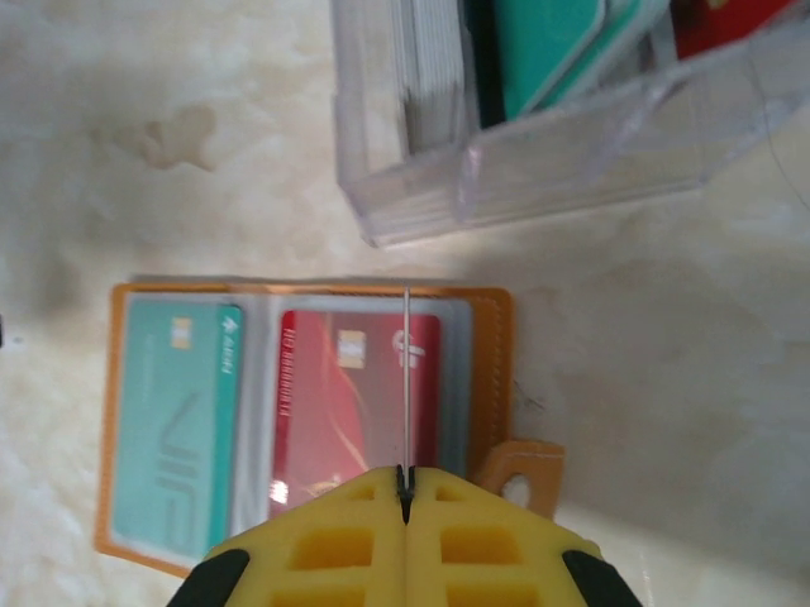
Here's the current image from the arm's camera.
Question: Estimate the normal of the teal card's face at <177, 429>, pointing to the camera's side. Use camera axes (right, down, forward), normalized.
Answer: (-0.41, -0.07, -0.91)

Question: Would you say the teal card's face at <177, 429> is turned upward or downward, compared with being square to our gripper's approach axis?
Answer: up

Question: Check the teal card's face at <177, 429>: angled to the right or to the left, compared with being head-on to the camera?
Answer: left

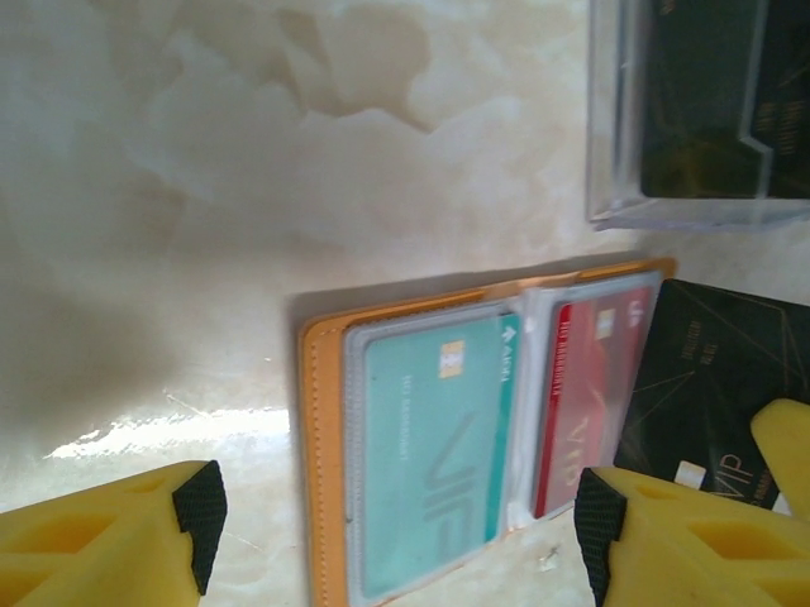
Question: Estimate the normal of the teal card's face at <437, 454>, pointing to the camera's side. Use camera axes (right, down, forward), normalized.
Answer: (0.52, 0.27, -0.81)

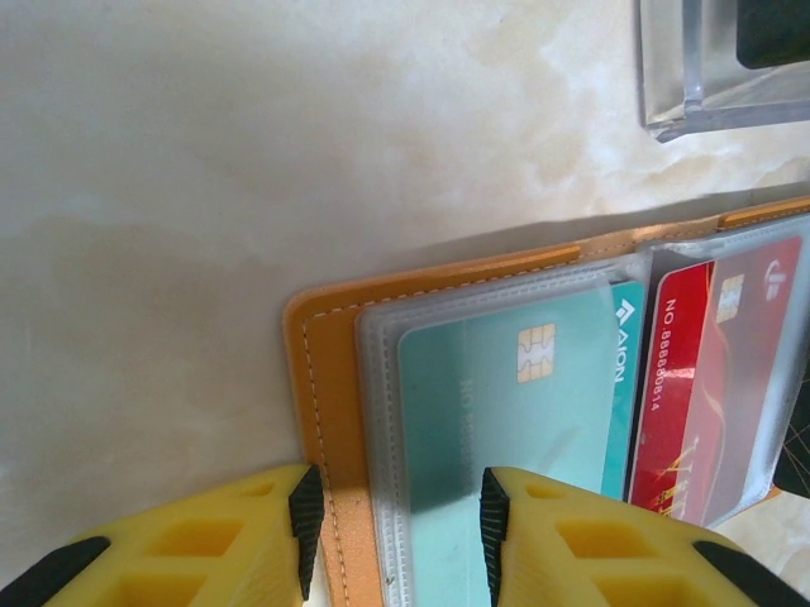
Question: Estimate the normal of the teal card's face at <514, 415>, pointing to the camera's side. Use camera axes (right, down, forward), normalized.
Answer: (0.41, 0.29, -0.86)

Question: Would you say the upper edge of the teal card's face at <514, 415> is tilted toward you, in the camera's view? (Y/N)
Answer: Y

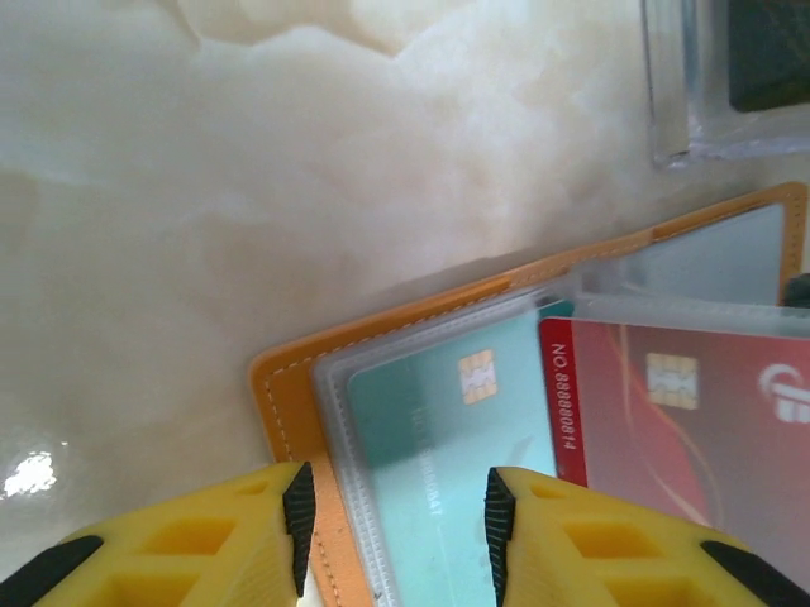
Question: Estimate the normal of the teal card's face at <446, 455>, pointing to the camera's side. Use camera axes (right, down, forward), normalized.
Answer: (0.33, 0.22, -0.92)

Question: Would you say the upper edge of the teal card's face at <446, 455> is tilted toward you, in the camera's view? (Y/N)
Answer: Y

